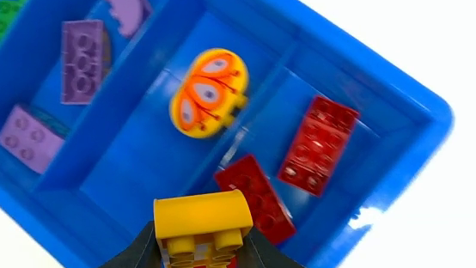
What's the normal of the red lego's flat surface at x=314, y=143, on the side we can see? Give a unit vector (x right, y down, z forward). (-0.08, -0.10, -0.99)
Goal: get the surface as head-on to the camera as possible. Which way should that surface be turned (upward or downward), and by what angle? Turn it down by 4 deg
